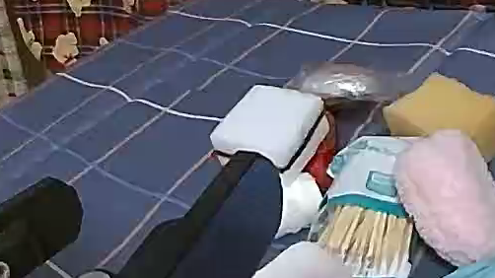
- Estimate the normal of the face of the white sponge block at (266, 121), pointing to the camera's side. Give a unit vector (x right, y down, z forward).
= (-0.29, -0.71, -0.64)
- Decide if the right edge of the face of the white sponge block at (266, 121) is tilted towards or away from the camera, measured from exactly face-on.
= Towards
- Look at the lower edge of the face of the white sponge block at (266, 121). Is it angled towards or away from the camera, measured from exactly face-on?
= Towards
